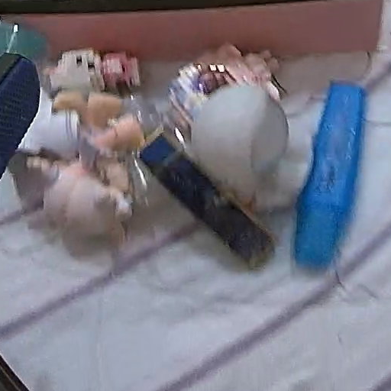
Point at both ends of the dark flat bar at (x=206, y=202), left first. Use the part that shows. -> (x=148, y=143) and (x=267, y=257)
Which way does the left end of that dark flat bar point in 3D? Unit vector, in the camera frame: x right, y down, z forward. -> x=-0.69, y=-0.72, z=-0.04
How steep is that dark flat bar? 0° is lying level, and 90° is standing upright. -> 25°.
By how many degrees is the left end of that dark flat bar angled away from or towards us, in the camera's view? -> Towards by 4°.
